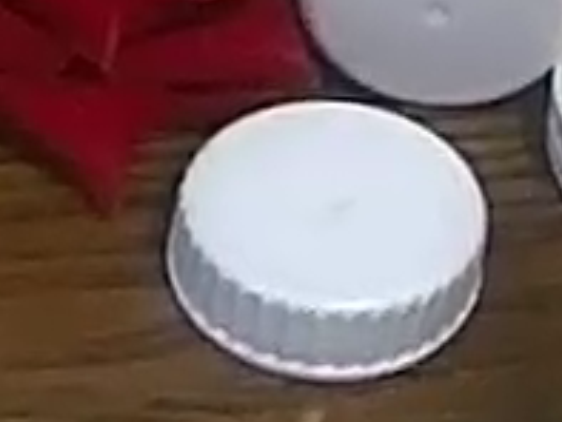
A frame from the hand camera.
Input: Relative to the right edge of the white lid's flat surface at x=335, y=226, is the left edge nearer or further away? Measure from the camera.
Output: nearer
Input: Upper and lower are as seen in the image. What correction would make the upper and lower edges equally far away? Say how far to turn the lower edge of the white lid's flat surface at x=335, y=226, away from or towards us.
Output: turn it away from us by 42 degrees
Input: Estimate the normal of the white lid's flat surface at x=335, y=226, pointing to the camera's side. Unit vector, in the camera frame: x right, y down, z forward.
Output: [0.11, -0.67, -0.74]
